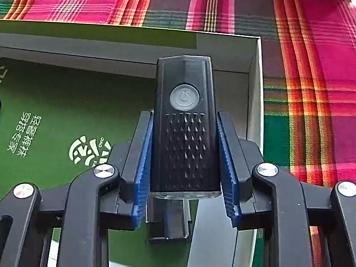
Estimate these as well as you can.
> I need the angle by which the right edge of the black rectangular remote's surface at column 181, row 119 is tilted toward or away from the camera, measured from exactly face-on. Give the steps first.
Normal (right, down, forward): x=-0.07, y=-0.35, z=-0.94
Result: 4 degrees toward the camera.
